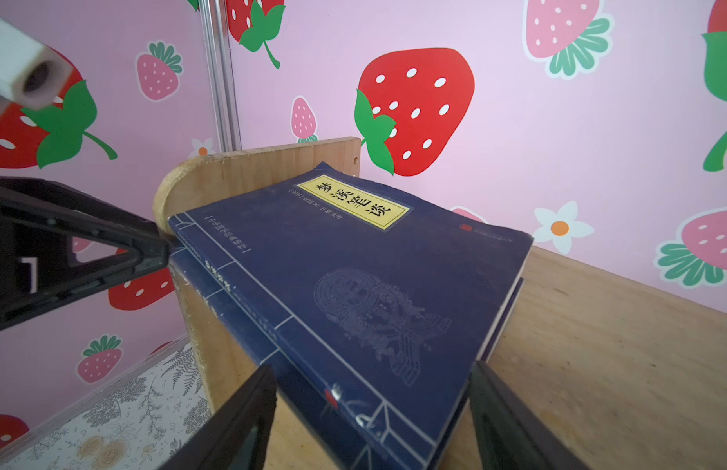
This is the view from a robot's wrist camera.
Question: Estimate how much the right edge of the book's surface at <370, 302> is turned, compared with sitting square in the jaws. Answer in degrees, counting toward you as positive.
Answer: -2

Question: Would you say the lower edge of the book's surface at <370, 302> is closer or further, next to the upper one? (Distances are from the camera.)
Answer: closer

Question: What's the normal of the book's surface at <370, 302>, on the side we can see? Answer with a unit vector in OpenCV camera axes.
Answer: (0.02, -0.83, -0.56)

